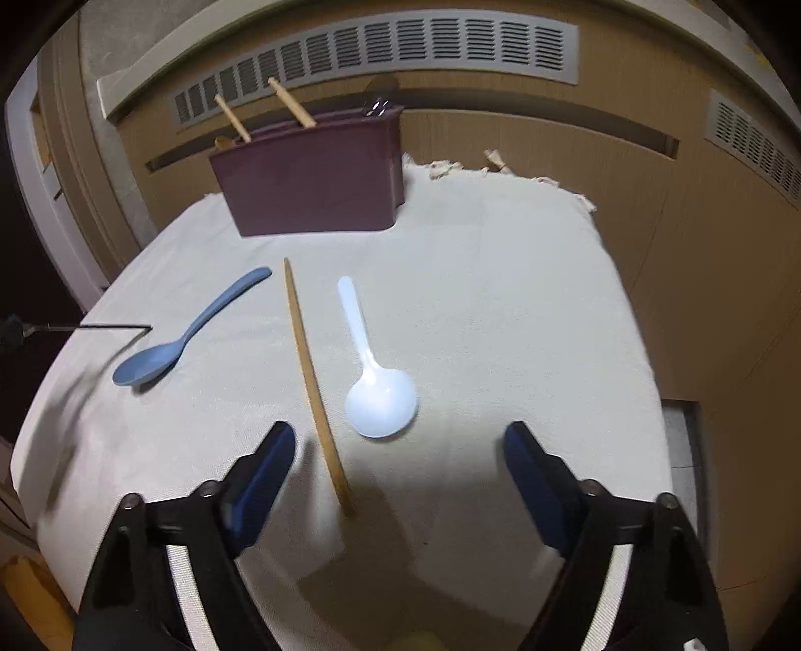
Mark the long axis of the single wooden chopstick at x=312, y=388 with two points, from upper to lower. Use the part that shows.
x=285, y=258 and x=351, y=515
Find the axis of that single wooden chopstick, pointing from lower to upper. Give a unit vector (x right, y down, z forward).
x=-0.37, y=-0.65, z=0.66
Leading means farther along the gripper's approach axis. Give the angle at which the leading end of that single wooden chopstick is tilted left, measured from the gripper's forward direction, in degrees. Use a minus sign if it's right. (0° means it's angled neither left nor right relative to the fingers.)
25
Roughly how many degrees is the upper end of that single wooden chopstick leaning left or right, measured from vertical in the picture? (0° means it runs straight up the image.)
14° left
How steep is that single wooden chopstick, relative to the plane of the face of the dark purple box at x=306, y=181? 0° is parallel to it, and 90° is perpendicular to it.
57°
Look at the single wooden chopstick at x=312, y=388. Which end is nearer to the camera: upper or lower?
The lower end
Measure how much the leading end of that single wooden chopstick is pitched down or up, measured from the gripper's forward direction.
32° up
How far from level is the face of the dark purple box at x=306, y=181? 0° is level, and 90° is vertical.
90°
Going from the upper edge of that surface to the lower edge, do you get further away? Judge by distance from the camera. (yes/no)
Yes
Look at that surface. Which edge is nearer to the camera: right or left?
The right edge
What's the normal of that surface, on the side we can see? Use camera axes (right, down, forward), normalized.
x=-0.19, y=0.73, z=-0.65
